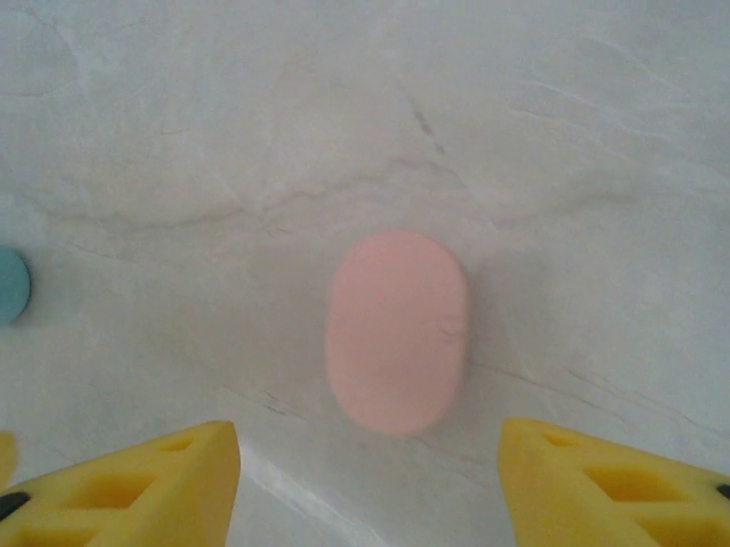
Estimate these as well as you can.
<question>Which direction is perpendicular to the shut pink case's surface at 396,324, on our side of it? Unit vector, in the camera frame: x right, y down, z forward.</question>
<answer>[-0.25, -0.01, -0.97]</answer>
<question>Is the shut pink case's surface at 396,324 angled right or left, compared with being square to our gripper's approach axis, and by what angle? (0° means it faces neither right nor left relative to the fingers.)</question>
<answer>Left by 16 deg.</answer>
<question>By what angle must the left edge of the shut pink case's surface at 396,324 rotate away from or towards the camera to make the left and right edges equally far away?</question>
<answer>Turn it towards the camera by 10 deg.</answer>
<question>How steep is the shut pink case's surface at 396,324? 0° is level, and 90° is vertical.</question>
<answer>2 deg.</answer>
